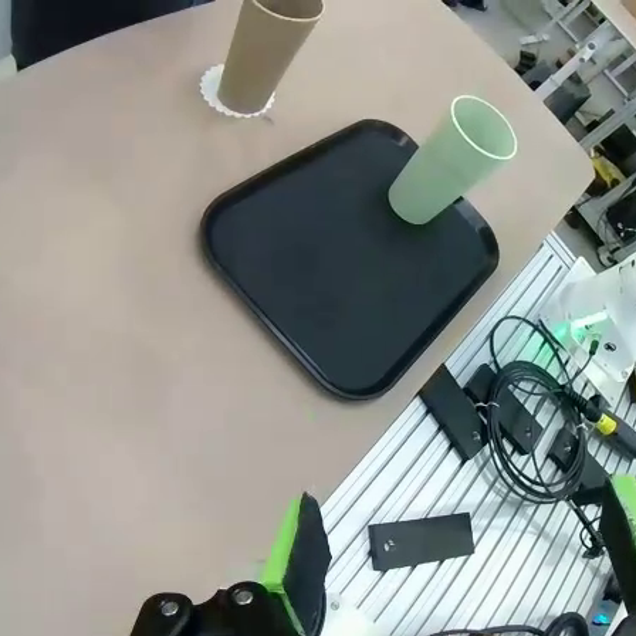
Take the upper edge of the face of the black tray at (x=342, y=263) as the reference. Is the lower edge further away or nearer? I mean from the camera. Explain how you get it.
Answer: Normal (right, down, forward): (0.36, -0.37, -0.86)
Result: Nearer
